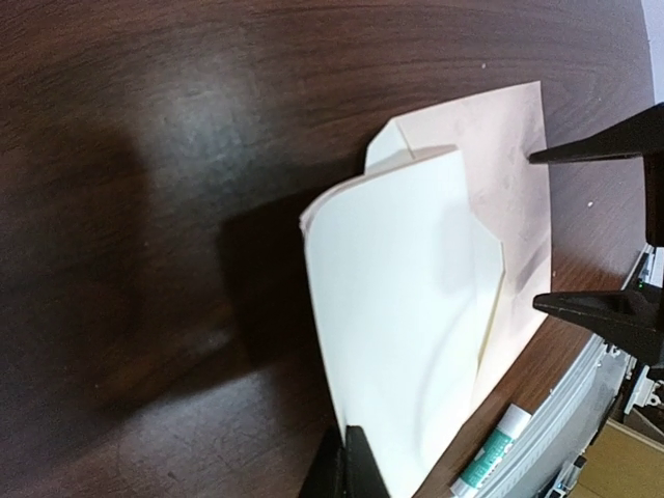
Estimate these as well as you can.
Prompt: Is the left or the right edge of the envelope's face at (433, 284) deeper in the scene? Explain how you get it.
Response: Normal (right, down, forward): [0.59, 0.17, -0.79]
Result: The right edge.

